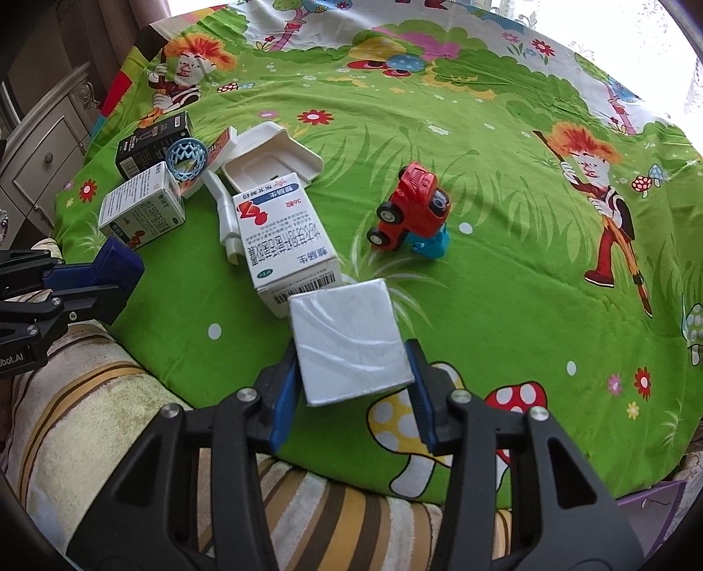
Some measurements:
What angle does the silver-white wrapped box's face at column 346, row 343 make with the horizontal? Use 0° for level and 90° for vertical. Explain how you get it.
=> Normal (right, down, forward): (-0.02, -0.36, -0.93)
Up: (-0.02, -0.42, -0.91)
Result: 4 deg
